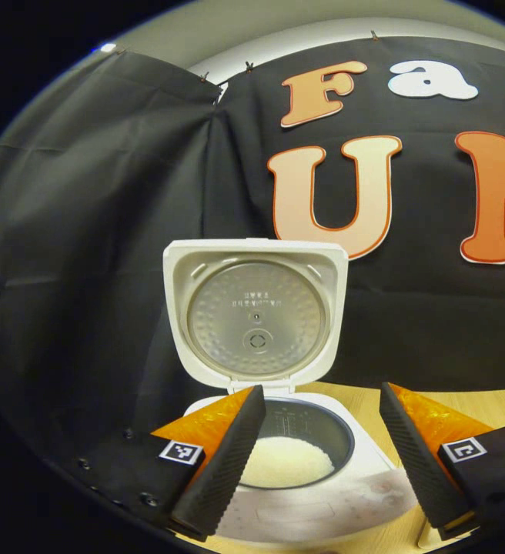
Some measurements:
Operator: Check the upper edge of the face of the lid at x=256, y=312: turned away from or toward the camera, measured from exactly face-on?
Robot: toward the camera
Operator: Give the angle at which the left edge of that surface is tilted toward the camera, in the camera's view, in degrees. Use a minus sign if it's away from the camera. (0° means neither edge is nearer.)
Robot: 0
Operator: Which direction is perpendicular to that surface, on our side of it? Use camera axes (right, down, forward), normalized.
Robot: [-0.02, 0.25, -0.97]
